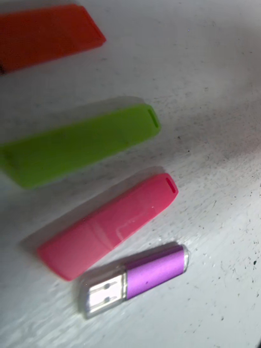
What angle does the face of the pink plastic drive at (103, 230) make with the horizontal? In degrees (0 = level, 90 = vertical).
2°
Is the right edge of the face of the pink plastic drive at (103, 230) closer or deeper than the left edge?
deeper
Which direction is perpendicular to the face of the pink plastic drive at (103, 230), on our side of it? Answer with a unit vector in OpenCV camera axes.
[0.34, 0.04, -0.94]
